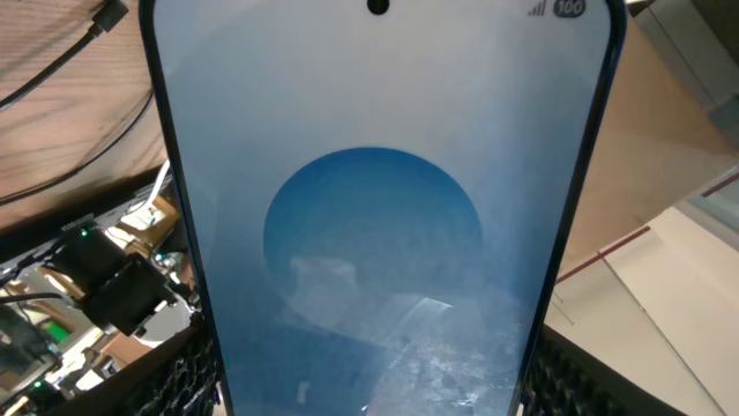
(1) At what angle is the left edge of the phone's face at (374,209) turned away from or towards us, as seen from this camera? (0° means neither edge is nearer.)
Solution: 3 degrees away from us
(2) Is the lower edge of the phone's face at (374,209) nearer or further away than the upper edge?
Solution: Further away
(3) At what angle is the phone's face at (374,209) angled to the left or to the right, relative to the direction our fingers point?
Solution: 3 degrees to the left
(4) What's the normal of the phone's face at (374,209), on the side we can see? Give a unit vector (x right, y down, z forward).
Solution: (-0.06, 0.38, -0.92)
